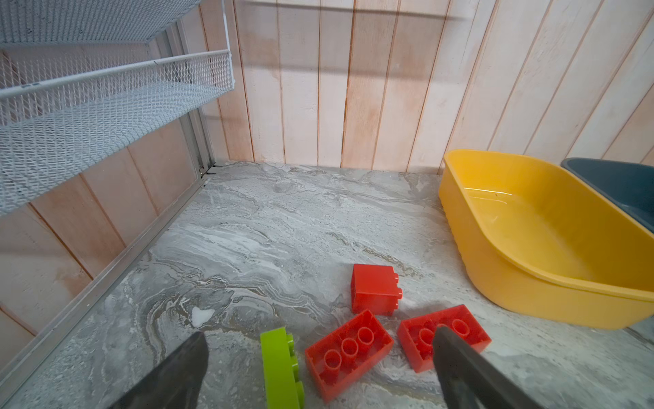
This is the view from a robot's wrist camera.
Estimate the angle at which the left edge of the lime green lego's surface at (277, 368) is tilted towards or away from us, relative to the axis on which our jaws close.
1 deg towards

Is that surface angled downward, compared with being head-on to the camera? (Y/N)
N

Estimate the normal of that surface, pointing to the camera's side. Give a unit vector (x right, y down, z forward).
(0.02, -0.82, -0.57)

